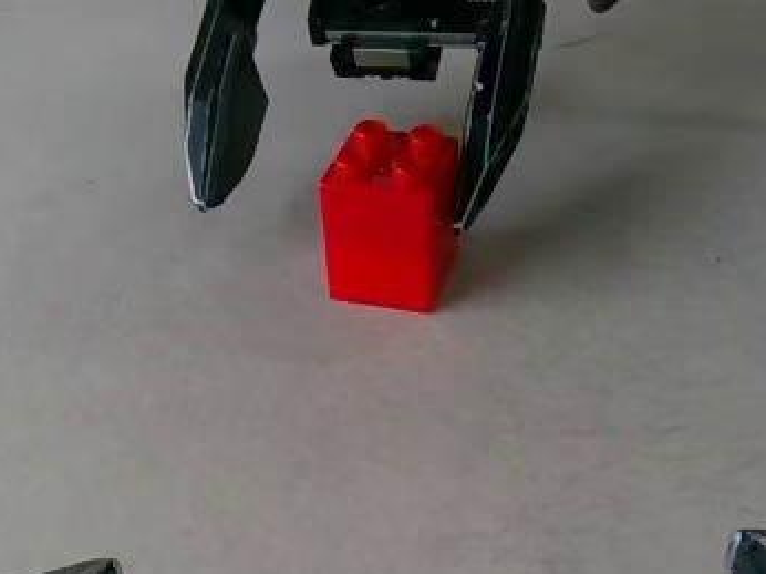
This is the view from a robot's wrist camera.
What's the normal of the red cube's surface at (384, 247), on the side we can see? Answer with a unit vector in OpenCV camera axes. x=-0.25, y=0.62, z=-0.74
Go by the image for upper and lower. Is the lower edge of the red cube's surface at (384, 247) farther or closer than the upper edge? Farther
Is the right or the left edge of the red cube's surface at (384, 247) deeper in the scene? Left
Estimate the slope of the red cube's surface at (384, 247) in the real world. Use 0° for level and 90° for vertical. 87°
